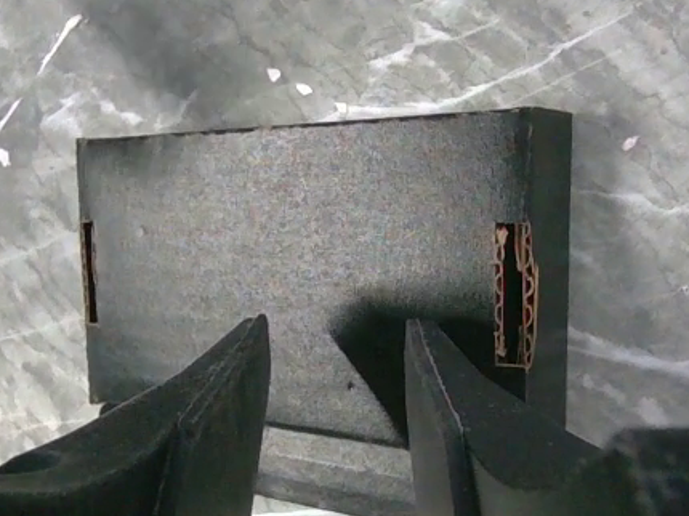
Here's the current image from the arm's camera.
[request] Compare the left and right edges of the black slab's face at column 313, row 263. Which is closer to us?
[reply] Right.
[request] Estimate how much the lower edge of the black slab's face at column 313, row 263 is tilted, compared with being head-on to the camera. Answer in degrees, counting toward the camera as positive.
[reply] -5
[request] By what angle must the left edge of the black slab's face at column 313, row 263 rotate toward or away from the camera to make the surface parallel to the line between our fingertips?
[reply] Turn it toward the camera by 28 deg.
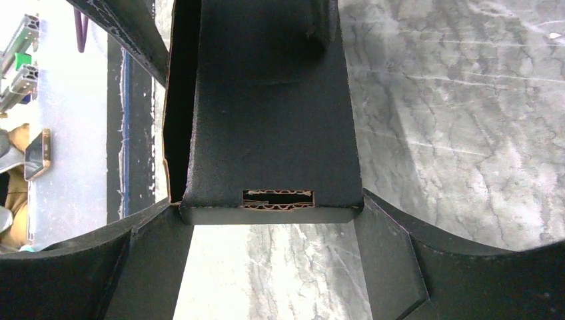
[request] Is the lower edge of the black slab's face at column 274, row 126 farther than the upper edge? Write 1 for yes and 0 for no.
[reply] 0
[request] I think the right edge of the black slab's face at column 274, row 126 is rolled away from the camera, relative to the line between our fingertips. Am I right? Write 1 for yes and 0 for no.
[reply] 1
